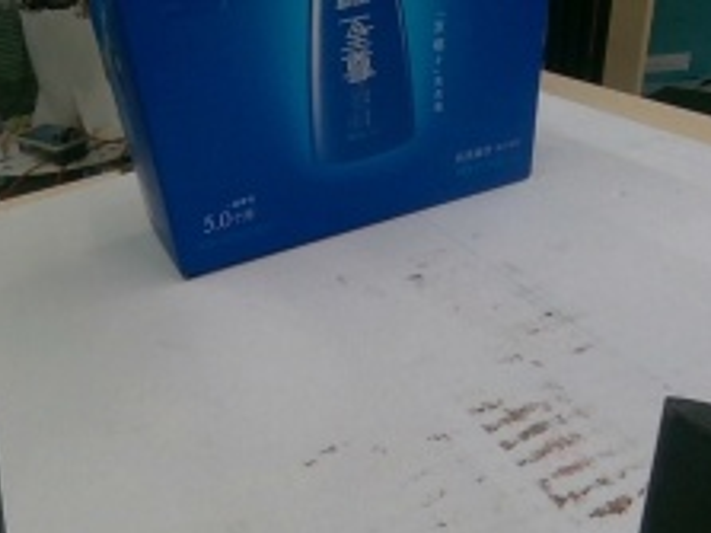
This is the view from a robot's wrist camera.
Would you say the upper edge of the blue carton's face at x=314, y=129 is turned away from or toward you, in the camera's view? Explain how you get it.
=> Normal (right, down, forward): (0.42, 0.40, -0.81)
Result: toward
